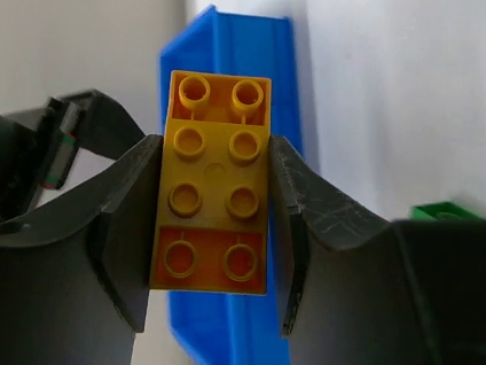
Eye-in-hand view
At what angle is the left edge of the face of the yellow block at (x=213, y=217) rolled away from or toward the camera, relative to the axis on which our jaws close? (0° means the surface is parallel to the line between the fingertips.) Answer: toward by 4°
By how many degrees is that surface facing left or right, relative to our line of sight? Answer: right by 1°
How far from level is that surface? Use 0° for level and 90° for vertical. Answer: 70°
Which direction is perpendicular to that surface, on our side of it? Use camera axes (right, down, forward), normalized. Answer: (0.09, -0.10, -0.99)
